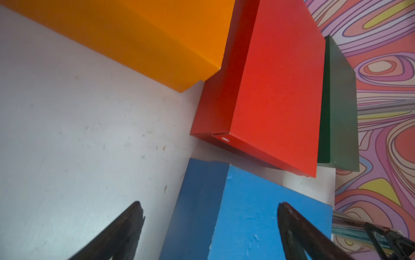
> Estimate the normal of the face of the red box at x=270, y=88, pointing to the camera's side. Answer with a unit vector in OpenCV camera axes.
x=0.54, y=-0.05, z=-0.84
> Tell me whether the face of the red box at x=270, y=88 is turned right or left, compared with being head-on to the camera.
Right.
